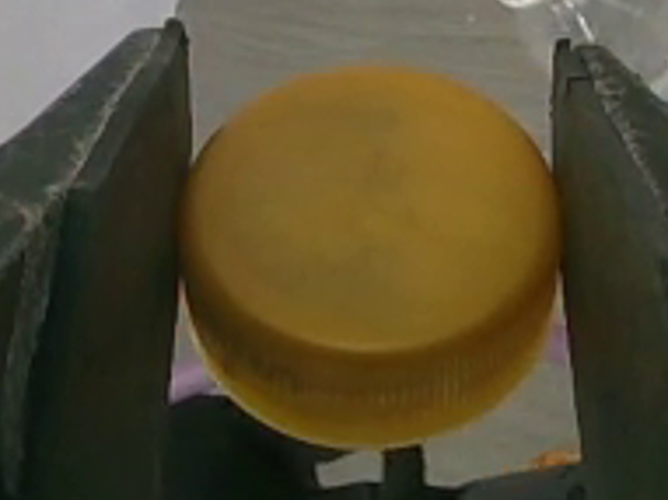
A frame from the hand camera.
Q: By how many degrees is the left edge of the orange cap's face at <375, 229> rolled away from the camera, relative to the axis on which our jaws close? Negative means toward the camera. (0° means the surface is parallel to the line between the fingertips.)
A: 0
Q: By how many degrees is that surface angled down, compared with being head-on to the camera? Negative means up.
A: -35
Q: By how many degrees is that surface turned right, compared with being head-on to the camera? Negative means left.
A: 0
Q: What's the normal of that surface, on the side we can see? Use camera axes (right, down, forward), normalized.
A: (-0.03, -0.56, -0.83)
